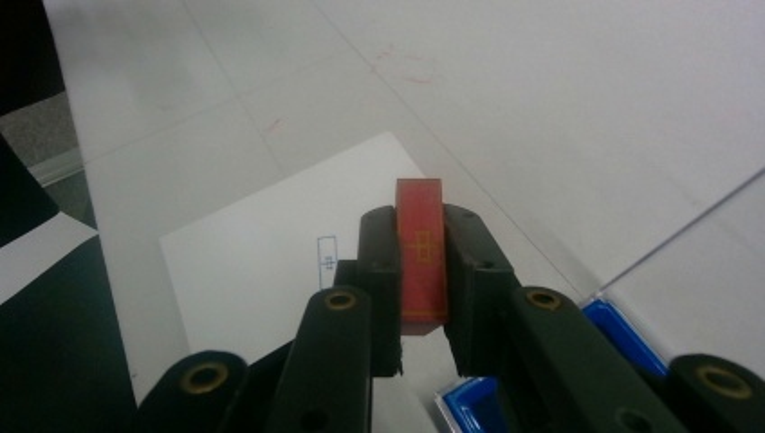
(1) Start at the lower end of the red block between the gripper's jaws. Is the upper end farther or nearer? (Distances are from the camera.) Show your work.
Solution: Ends: upper (419, 178); lower (427, 334)
Axis, lower to upper (right, down, forward): (0.00, -0.89, 0.45)
Result: Farther.
